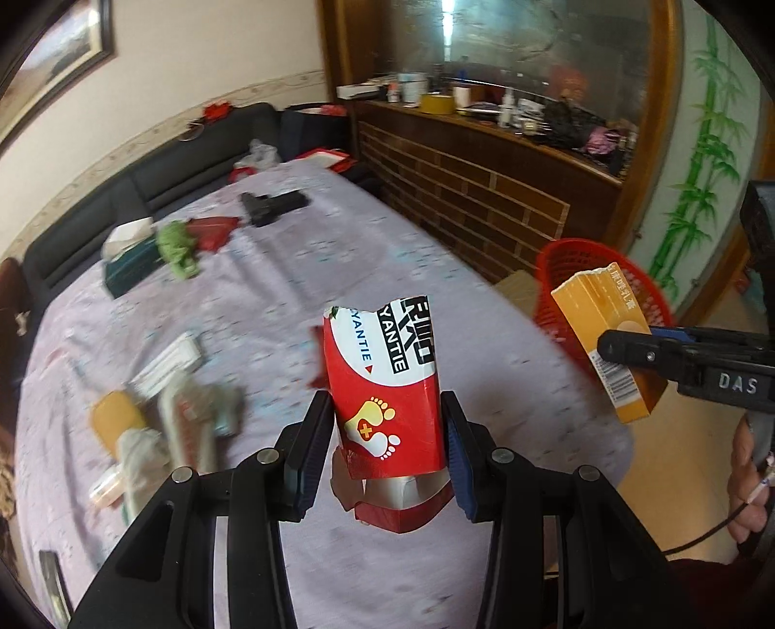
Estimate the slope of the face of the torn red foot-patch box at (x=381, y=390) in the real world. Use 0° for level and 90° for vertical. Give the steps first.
Normal (right, down, forward): (-0.34, -0.13, -0.93)
Up: (-0.05, -0.65, -0.76)
Result: 36°.
